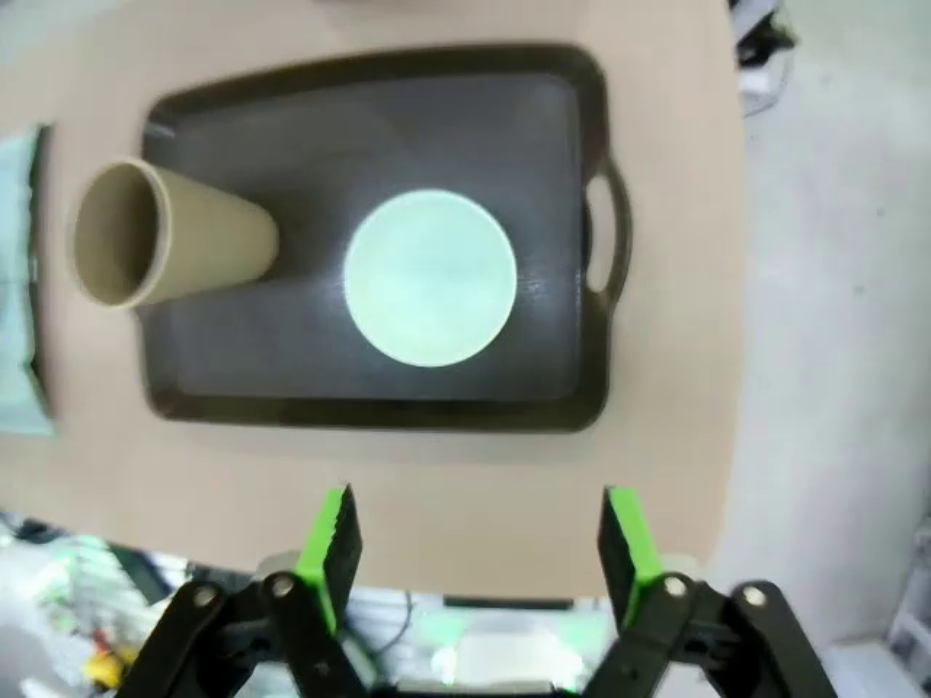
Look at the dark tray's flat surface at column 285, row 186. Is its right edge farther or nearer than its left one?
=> Nearer
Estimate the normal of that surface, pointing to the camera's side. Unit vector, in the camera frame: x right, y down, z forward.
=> [-0.10, 0.14, -0.99]
